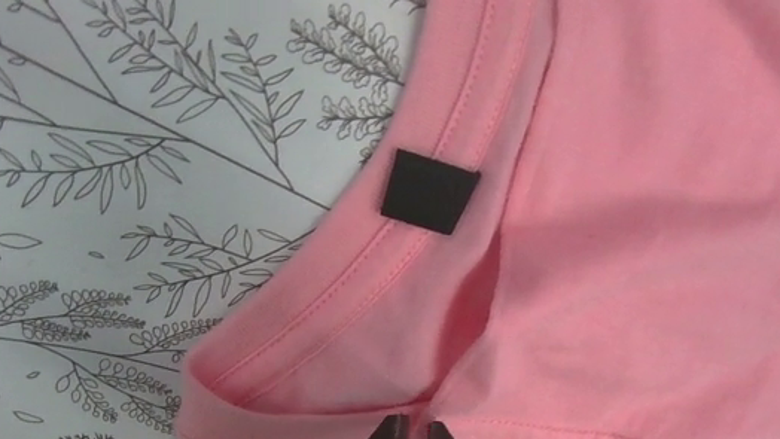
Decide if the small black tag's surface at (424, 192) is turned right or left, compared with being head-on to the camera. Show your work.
Normal (right, down, forward): x=0.10, y=0.14, z=-0.98
Result: right
